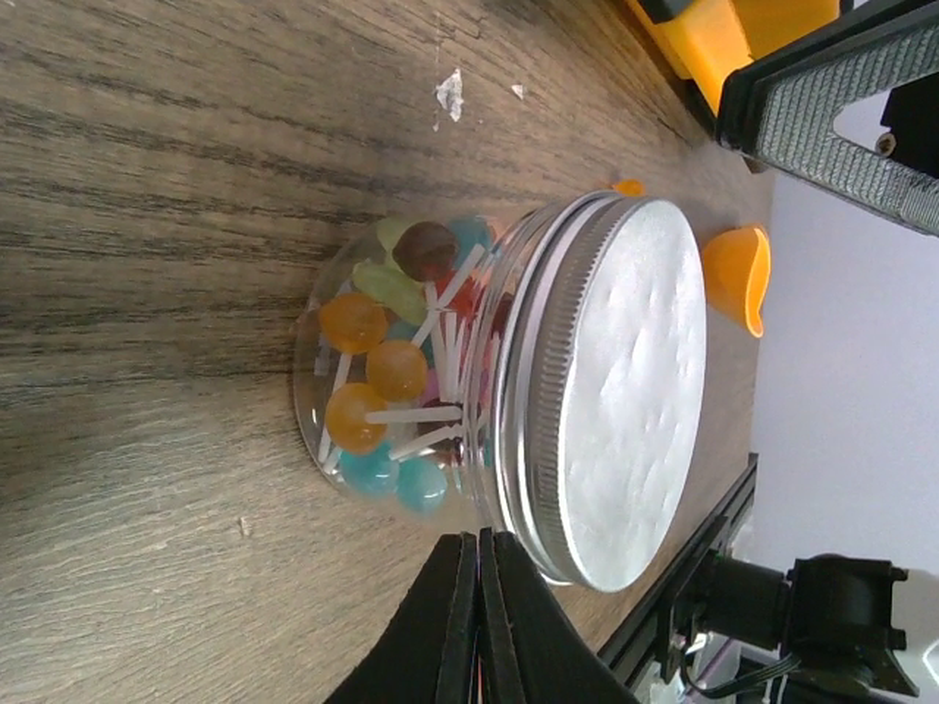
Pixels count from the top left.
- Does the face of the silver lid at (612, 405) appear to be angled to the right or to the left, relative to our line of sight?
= right
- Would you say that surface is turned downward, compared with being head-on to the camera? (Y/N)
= Y
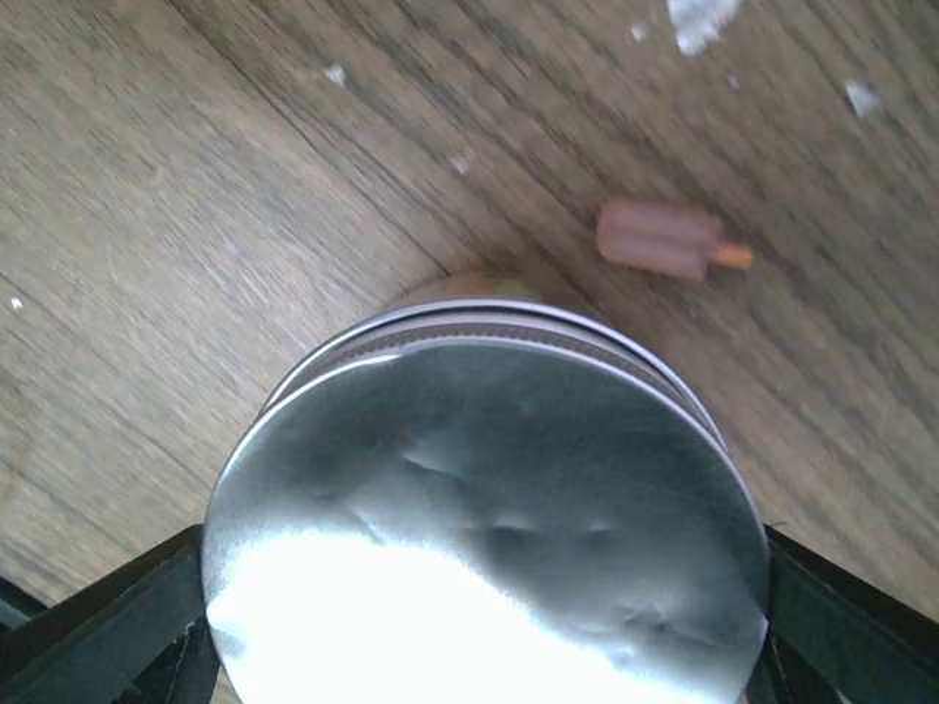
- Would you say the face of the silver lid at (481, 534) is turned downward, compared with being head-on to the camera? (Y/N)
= Y
